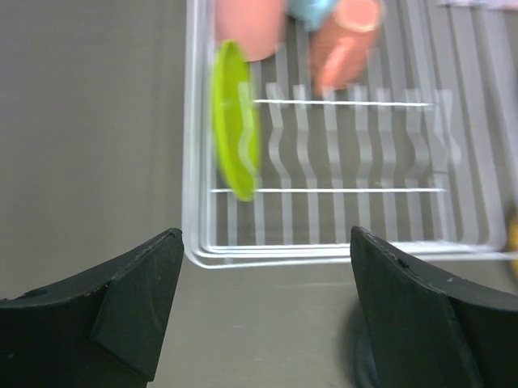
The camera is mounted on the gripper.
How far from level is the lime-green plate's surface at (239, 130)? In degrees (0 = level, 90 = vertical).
70 degrees
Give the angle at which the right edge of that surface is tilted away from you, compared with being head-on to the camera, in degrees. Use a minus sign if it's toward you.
74
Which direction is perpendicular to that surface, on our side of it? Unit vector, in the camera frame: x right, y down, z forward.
(0.97, -0.06, -0.23)
